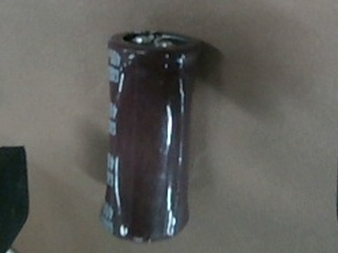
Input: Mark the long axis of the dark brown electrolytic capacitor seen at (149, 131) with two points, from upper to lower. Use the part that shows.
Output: (153, 31) and (144, 241)
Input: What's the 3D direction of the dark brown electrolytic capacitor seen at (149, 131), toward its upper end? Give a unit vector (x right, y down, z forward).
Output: (0.03, -0.93, -0.36)
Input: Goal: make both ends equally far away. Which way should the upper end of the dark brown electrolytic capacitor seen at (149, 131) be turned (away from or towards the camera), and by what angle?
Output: turn it away from the camera by 23°
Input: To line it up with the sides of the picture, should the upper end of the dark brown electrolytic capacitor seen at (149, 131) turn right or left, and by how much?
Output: turn it left by 2°
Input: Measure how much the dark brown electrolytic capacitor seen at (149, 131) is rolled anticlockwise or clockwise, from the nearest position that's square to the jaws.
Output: clockwise by 4°
